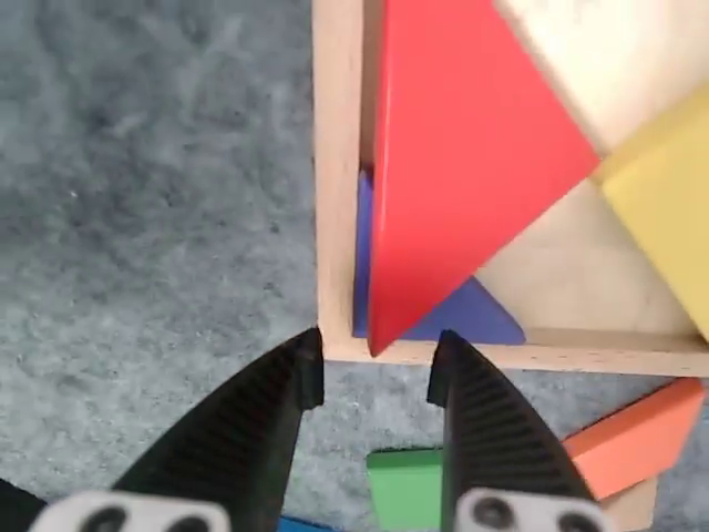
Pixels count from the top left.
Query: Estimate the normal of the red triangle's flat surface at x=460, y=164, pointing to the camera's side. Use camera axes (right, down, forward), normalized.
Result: (0.22, 0.43, -0.87)
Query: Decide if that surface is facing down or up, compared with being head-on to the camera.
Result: Down
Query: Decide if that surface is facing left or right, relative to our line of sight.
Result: Right
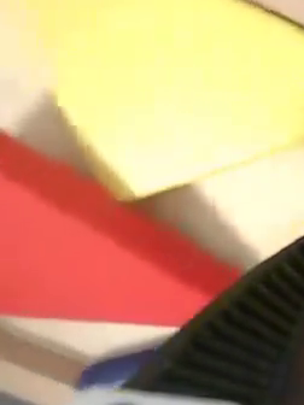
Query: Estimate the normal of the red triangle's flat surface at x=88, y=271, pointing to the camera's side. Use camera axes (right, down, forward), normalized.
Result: (-0.41, 0.48, -0.77)
